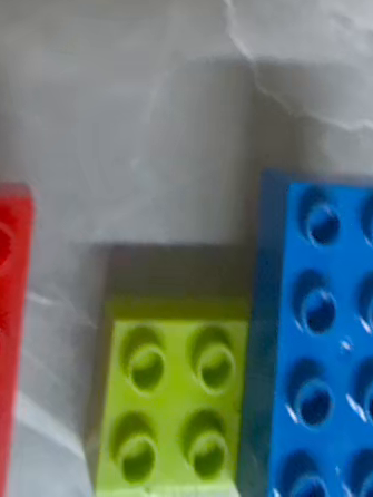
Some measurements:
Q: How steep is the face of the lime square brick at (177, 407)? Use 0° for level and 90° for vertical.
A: 3 degrees
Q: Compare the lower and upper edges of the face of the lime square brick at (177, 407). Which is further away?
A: Lower
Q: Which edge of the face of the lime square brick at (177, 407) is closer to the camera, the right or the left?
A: Left
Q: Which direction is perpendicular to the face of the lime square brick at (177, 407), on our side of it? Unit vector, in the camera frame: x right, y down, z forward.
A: [0.22, 0.18, -0.96]
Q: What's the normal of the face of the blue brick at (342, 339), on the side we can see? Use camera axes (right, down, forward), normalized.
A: [0.22, 0.23, -0.95]
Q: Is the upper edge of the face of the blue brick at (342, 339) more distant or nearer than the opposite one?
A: Nearer
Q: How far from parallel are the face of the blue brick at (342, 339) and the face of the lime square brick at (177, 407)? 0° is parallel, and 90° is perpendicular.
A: 3 degrees
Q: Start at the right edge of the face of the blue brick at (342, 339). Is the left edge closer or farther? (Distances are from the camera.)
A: Closer
